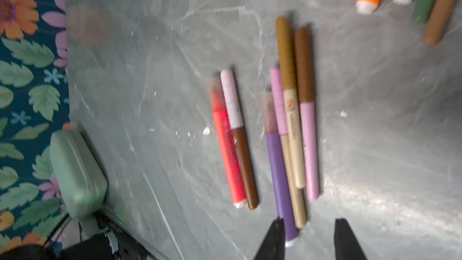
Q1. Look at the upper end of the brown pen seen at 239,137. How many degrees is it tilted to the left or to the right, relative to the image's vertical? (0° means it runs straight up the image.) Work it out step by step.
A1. Ends: upper 225,69; lower 254,209
Result: 12° to the left

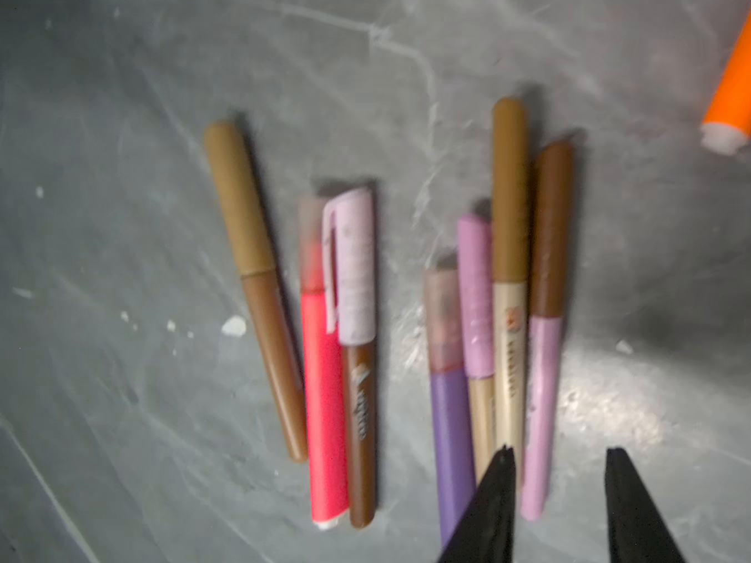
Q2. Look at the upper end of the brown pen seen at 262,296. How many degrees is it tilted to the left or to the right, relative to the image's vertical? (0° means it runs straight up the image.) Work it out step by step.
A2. Ends: upper 220,121; lower 303,461
Result: 14° to the left

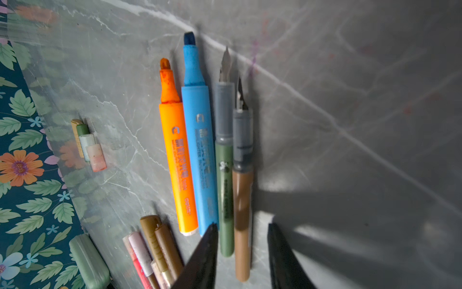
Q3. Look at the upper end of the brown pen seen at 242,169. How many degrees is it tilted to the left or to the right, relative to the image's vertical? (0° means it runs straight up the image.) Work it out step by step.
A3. Ends: upper 242,77; lower 244,281
Result: 0°

